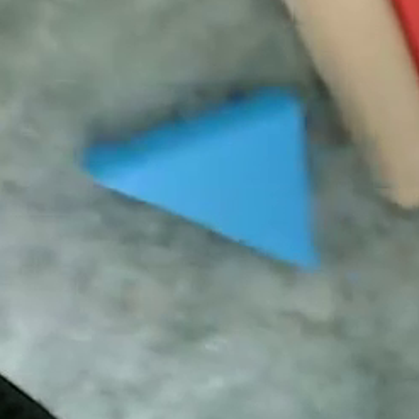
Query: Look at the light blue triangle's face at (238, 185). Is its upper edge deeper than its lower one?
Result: nope
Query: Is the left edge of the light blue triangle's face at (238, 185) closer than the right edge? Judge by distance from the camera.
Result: yep
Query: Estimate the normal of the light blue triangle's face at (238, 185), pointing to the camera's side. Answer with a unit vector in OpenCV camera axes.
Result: x=0.46, y=0.48, z=-0.75
